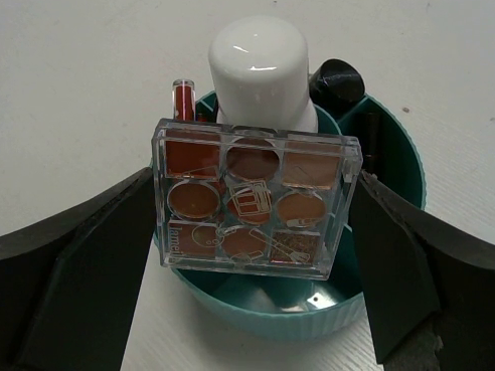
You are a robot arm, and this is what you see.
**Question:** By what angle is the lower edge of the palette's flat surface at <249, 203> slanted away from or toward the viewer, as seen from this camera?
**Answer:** 36 degrees away

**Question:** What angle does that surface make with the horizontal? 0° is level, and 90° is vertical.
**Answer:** 63 degrees

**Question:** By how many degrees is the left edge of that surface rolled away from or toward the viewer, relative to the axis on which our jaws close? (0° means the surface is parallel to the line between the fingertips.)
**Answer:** 0 degrees

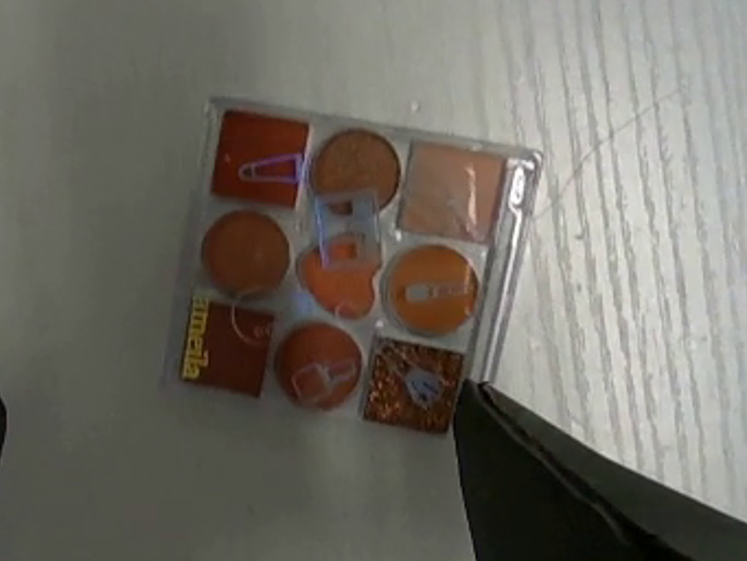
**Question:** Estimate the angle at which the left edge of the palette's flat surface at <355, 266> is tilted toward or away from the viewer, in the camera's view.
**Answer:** 3 degrees away

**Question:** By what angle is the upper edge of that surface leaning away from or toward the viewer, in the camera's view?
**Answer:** 5 degrees toward

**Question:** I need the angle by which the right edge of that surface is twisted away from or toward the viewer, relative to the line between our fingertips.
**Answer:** 9 degrees toward

